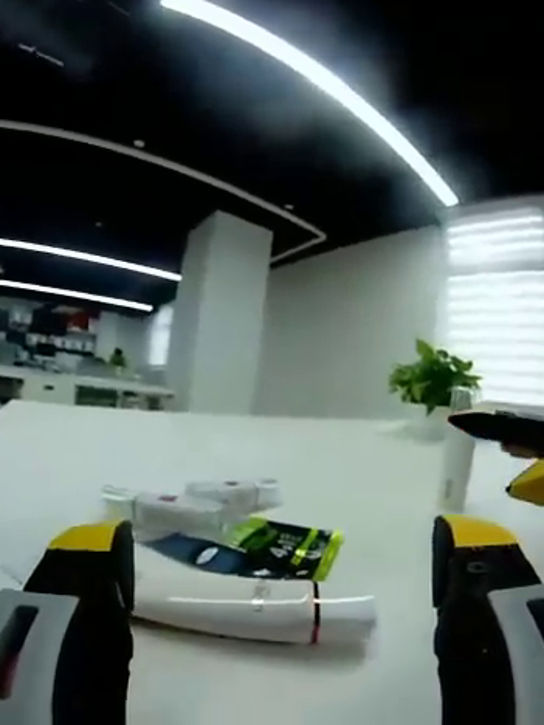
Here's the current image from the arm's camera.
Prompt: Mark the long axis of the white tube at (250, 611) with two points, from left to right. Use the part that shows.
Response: (127, 583) and (376, 616)

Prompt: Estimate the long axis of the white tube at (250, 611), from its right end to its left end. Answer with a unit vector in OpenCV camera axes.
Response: [-0.99, -0.04, 0.13]

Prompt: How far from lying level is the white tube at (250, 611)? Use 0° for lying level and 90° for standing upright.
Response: 4°.

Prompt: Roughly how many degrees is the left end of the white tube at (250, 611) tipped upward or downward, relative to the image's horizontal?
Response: Up by 8°.

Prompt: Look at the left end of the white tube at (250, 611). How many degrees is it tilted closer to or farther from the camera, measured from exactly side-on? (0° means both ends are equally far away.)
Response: Farther by 9°.

